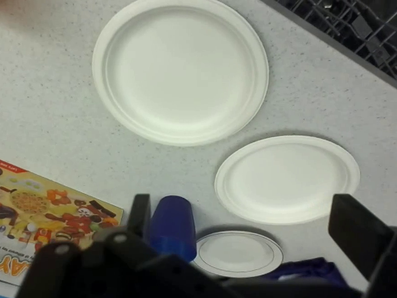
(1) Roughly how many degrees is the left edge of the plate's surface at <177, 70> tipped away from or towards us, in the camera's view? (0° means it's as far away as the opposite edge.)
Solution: Away by 7 degrees.
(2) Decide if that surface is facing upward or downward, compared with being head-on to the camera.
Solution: Down.
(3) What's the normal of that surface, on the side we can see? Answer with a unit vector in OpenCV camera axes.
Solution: [-0.06, 0.68, -0.73]
